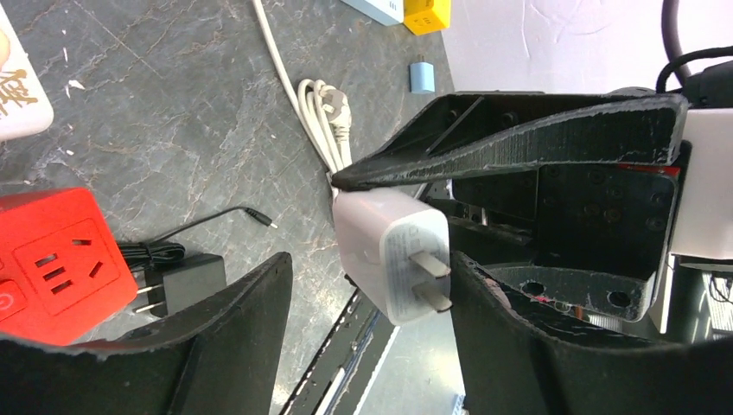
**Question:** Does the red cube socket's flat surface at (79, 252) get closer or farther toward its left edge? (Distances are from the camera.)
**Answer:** Closer

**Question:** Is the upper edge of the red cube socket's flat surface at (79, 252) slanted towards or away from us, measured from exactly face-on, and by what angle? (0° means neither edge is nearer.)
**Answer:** 0°

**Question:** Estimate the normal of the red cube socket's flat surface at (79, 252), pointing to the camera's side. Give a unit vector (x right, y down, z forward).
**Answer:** [0.92, -0.07, -0.40]

